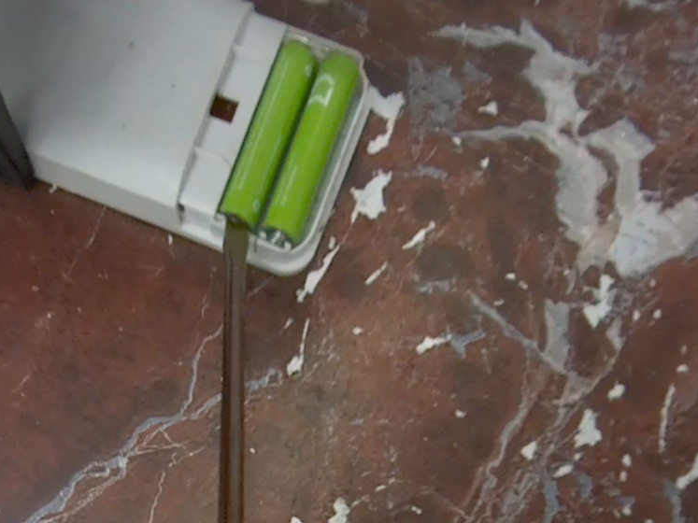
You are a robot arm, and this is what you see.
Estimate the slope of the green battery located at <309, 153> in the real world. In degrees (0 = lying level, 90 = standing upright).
0 degrees
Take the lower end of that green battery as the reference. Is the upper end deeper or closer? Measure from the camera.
deeper
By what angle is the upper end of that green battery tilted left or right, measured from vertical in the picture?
20 degrees right
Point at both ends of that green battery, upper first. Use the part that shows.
<345, 54> and <278, 239>
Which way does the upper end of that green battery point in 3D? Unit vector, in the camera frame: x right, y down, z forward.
(0.32, -0.84, 0.44)
